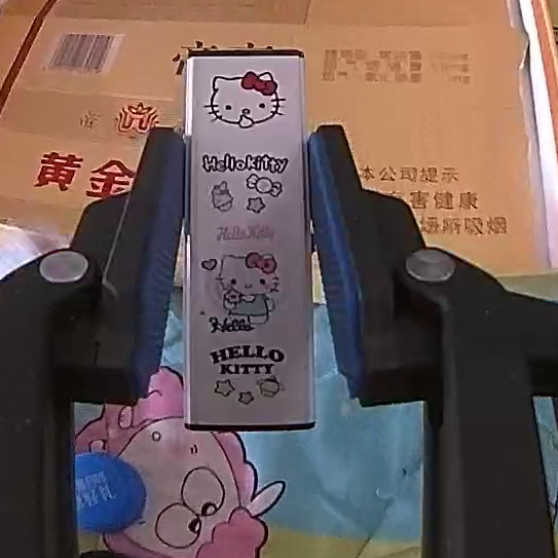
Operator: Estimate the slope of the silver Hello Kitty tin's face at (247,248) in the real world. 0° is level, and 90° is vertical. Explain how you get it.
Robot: Normal (right, down, forward): (0.02, -0.03, -1.00)
Up: (-0.12, -0.39, -0.91)
Result: 23 degrees.
